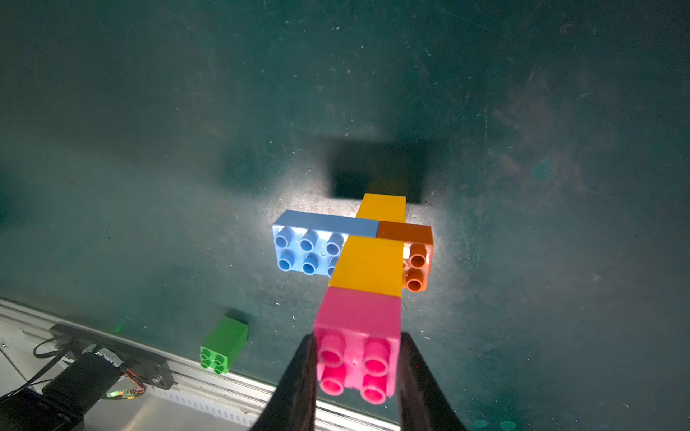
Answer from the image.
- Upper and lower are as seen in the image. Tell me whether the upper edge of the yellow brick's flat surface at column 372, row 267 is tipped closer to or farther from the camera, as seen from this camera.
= farther
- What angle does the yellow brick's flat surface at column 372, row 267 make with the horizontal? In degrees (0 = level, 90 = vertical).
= 88°
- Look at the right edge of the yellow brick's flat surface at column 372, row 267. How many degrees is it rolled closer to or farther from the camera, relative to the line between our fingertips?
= 1° farther
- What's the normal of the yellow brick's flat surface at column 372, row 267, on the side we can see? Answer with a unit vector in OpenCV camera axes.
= x=0.02, y=-0.88, z=-0.48
